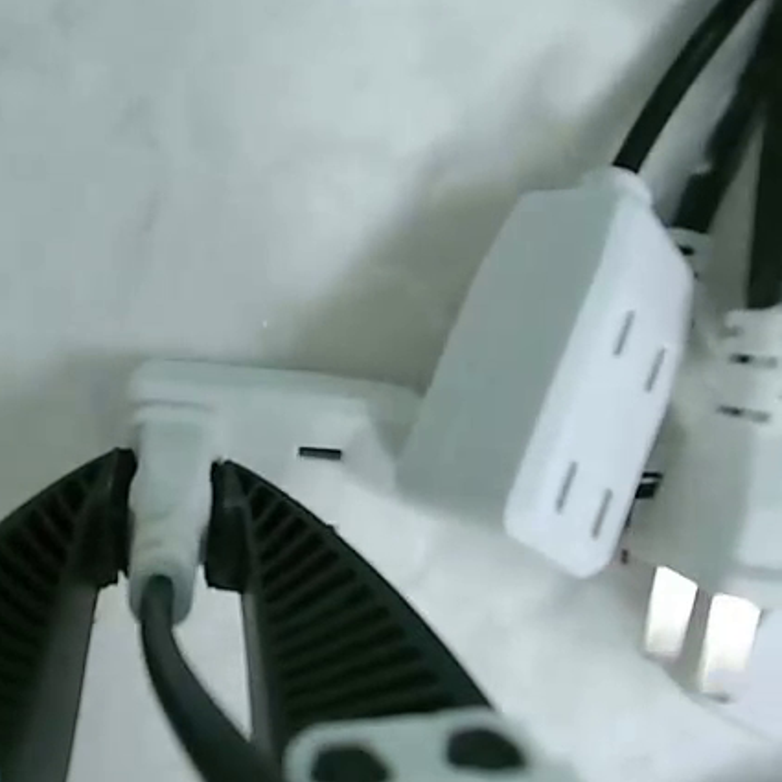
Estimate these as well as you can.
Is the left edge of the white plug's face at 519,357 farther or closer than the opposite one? Farther
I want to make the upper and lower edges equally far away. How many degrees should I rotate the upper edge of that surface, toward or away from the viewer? Turn it 13° toward the viewer
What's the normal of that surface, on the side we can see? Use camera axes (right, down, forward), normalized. (-0.47, -0.18, -0.86)
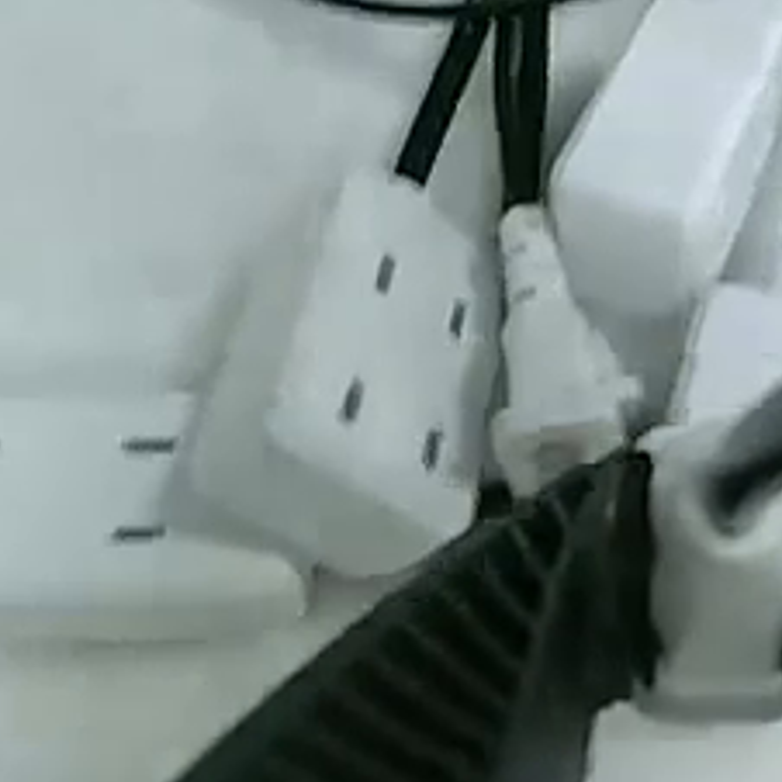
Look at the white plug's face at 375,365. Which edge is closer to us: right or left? Left
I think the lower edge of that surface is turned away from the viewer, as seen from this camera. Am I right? No
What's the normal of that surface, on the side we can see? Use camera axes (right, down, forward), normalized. (0.49, -0.43, -0.76)
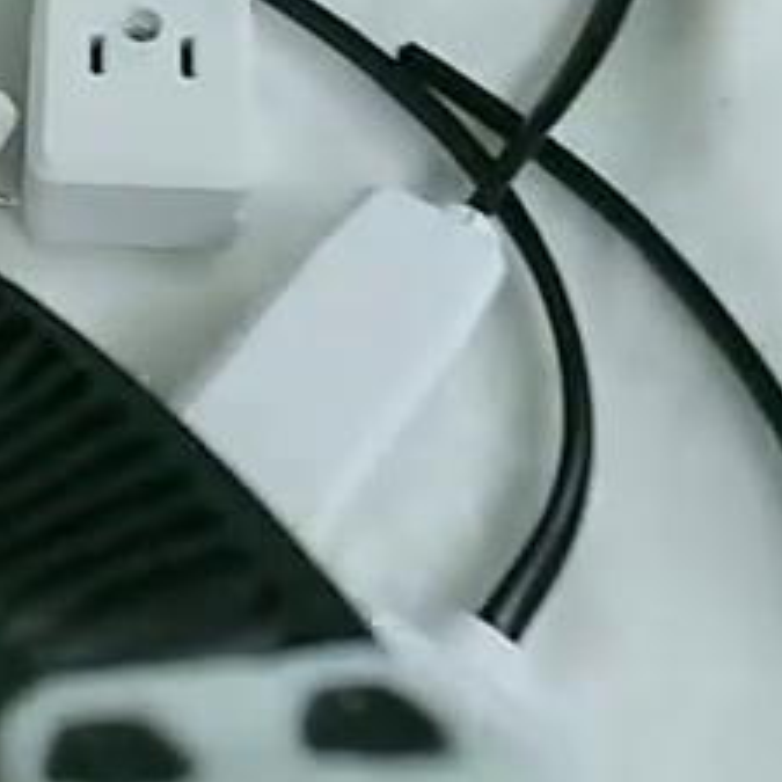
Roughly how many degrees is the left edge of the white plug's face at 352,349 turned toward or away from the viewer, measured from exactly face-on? 7° toward
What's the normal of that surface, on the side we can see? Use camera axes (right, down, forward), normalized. (0.13, -0.41, -0.90)
